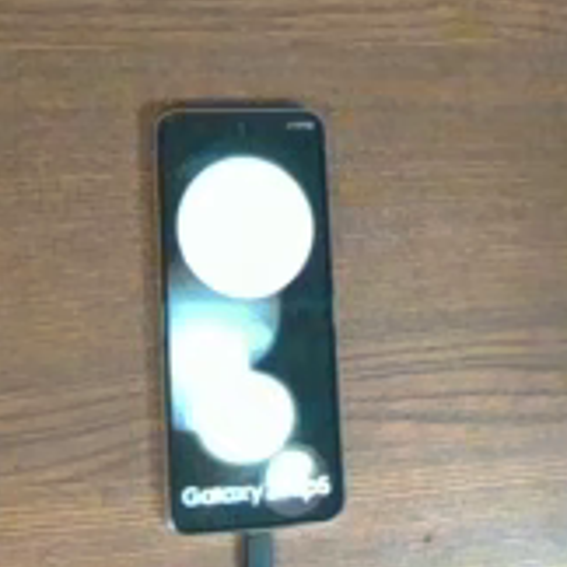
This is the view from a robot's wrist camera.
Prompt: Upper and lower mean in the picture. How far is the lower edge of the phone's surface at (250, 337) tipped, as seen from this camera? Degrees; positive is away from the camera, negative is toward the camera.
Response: 0

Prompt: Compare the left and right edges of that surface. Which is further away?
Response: the right edge

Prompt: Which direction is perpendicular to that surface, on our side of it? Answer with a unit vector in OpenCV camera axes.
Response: x=0.27, y=-0.04, z=-0.96

